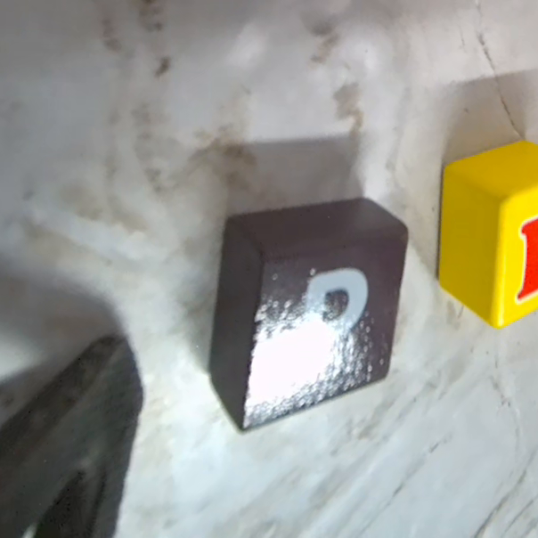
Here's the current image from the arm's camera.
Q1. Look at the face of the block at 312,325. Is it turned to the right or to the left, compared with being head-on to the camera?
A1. Right.

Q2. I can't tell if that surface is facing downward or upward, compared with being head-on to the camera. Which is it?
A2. Down.

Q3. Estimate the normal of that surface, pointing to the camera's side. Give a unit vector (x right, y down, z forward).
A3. (0.45, 0.45, -0.77)

